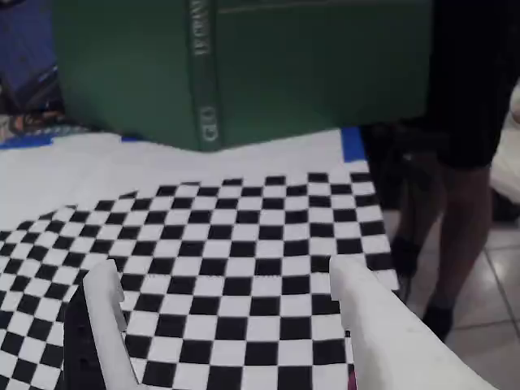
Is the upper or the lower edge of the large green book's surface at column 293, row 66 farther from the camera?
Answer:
lower
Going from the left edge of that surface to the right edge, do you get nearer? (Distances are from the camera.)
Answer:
no
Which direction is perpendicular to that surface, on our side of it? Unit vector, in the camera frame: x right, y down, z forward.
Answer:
(0.28, 0.53, -0.80)
